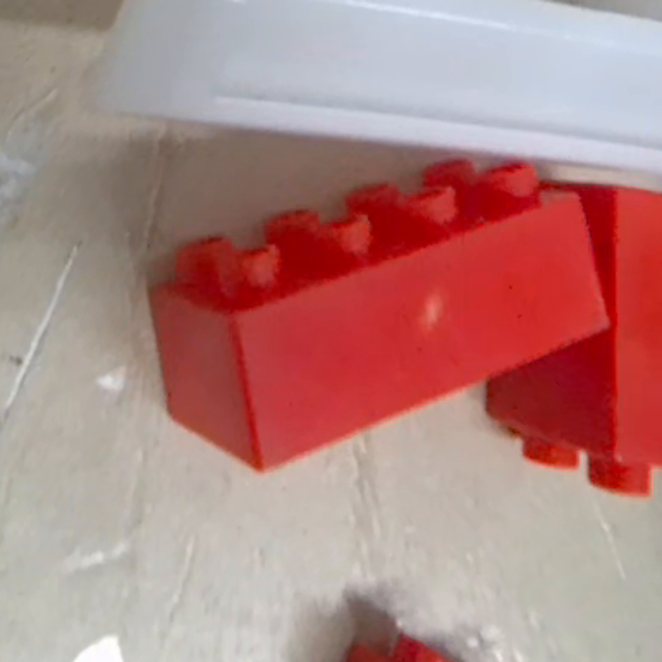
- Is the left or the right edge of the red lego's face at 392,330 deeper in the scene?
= Right.
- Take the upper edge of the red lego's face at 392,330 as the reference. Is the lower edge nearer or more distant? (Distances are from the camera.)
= More distant.
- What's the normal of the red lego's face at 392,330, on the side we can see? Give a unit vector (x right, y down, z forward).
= [0.49, 0.13, -0.86]
